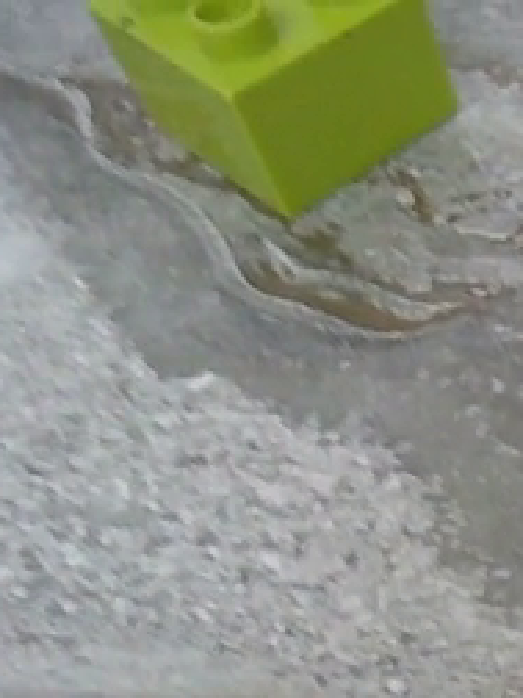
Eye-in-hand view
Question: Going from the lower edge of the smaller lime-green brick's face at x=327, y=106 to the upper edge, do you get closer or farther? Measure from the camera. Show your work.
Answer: Normal (right, down, forward): [0.51, 0.42, -0.75]
Result: closer

